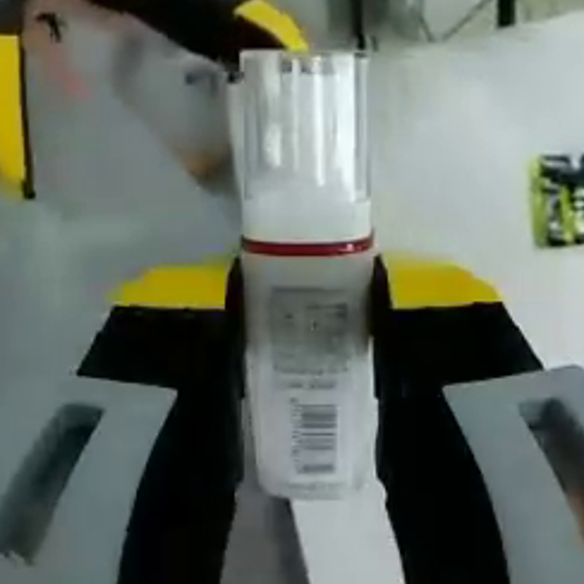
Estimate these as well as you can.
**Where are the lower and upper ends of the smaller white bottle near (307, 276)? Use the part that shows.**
(317, 497) and (298, 49)

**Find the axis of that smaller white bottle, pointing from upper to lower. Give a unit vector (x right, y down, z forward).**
x=0.04, y=0.91, z=0.41

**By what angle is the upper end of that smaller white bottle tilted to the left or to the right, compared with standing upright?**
Right by 9 degrees

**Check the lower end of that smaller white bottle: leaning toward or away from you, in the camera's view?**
Away

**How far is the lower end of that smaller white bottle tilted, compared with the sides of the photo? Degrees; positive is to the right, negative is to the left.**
2

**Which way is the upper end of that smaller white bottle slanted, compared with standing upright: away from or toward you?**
Away

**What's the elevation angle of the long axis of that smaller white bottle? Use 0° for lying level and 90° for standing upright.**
64 degrees

